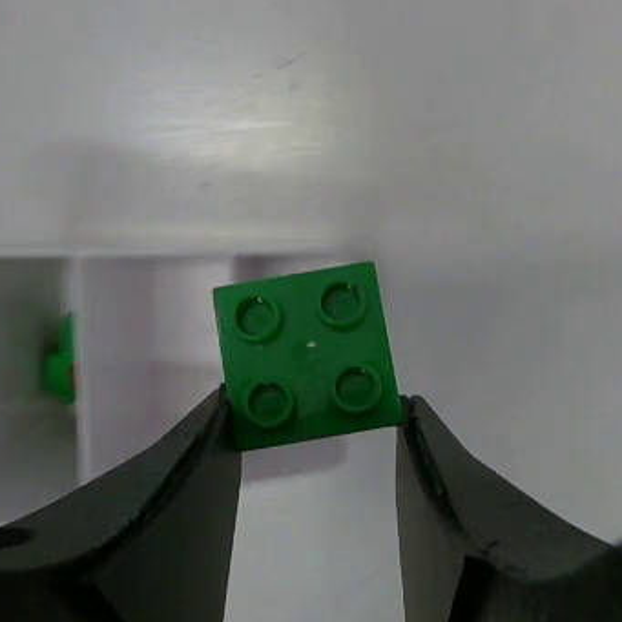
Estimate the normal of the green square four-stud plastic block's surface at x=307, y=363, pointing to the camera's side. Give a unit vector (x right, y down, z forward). (-0.04, -0.13, -0.99)
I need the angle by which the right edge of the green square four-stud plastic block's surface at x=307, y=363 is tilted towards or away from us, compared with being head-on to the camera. towards us by 3°
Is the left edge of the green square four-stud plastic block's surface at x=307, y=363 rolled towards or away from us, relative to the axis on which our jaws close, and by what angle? towards us by 1°
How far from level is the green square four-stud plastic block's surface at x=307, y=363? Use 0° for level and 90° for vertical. 16°
